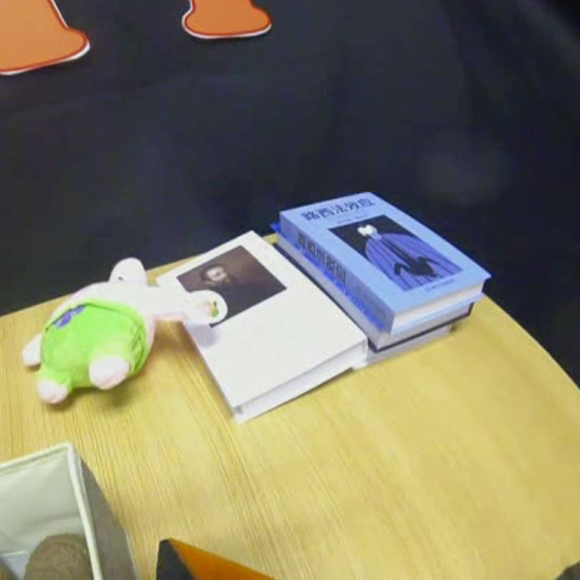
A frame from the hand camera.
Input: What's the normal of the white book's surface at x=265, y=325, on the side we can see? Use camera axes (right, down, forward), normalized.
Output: x=-0.16, y=-0.72, z=-0.67
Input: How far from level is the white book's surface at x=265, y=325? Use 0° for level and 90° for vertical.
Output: 11°
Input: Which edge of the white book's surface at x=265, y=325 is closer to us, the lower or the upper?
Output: Lower
